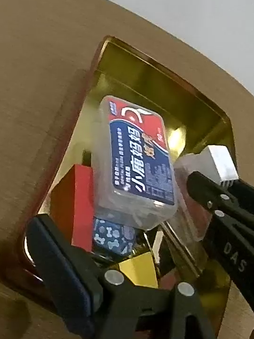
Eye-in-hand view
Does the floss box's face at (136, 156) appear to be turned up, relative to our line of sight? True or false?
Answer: True.
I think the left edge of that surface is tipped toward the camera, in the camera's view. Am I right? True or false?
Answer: True.
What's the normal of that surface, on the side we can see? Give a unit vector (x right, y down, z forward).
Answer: x=0.50, y=-0.50, z=-0.71
